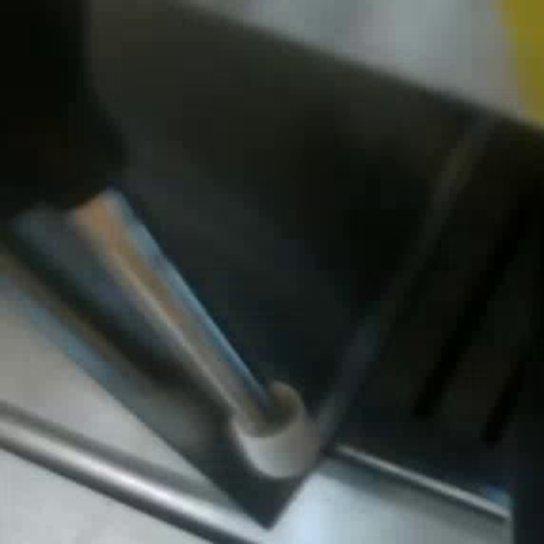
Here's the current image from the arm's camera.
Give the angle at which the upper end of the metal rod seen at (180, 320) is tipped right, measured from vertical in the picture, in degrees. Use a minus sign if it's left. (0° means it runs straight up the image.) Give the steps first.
Ends: upper (87, 201); lower (268, 430)
Result: -38
